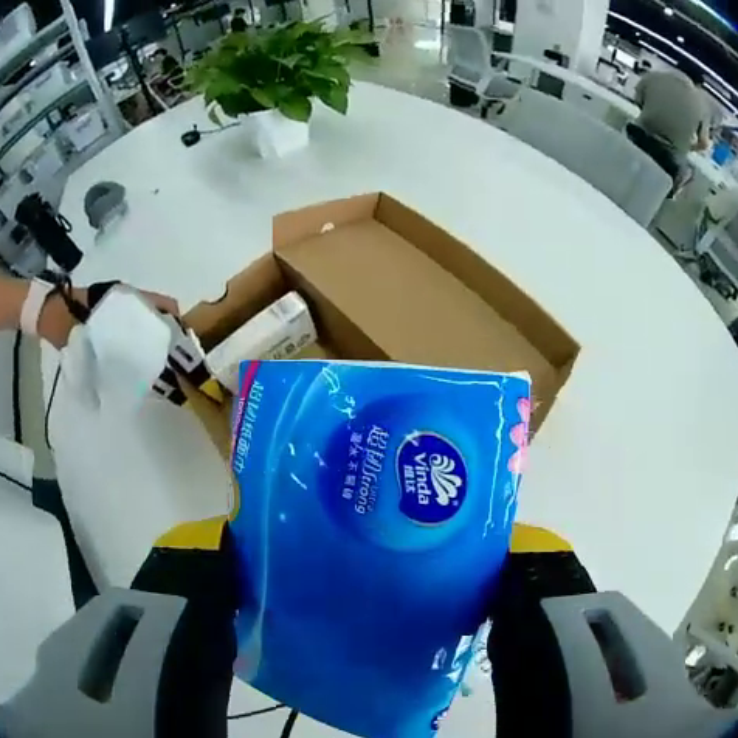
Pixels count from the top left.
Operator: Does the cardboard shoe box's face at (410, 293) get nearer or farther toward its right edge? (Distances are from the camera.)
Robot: farther
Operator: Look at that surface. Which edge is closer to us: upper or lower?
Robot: the lower edge
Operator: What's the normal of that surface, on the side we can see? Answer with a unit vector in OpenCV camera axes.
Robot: [0.20, -0.55, -0.81]
